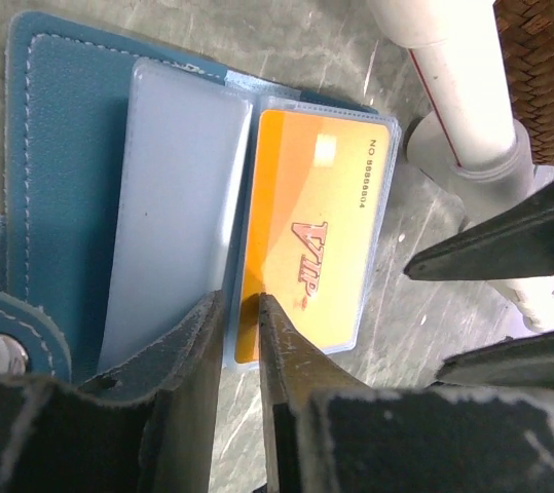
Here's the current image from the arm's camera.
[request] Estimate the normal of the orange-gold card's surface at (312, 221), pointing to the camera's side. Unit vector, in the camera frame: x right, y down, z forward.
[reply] (0.55, 0.28, -0.79)
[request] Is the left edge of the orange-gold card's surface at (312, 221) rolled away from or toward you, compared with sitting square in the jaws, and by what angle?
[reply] 32° toward
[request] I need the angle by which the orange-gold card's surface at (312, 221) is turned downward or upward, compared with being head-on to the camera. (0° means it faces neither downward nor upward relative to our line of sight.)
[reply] 18° down
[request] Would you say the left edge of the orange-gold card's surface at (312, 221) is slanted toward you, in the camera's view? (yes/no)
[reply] yes
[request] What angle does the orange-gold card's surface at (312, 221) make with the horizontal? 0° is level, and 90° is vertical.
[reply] 17°
